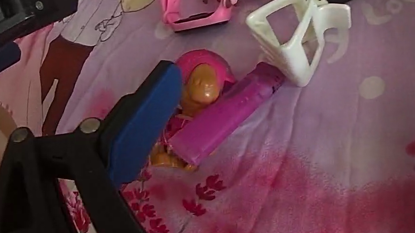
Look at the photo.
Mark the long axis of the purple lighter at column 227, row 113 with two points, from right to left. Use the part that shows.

column 276, row 67 and column 177, row 156

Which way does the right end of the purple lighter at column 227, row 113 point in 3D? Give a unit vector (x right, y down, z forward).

(0.69, -0.61, 0.39)

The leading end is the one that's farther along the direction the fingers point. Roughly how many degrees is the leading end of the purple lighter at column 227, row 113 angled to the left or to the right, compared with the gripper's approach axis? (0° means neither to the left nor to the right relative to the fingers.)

right by 30°

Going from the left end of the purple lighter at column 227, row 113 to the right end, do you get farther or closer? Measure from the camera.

farther

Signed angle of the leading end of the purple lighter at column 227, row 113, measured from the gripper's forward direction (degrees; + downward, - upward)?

-6

